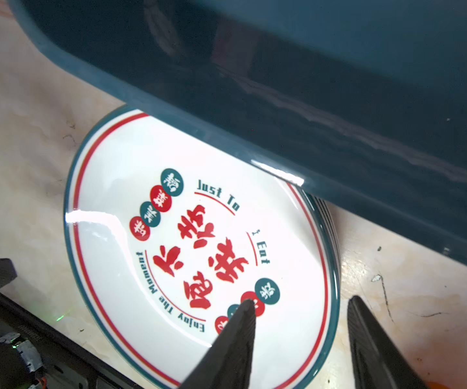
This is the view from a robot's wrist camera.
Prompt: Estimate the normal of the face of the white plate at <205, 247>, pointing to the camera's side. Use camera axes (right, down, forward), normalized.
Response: x=-0.52, y=0.25, z=-0.82

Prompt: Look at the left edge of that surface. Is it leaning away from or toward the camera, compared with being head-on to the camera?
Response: away from the camera

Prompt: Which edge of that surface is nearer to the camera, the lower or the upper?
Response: the upper edge

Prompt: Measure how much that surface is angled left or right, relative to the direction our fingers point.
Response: left by 16°

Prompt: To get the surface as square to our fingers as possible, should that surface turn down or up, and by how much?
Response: turn it down by 14°

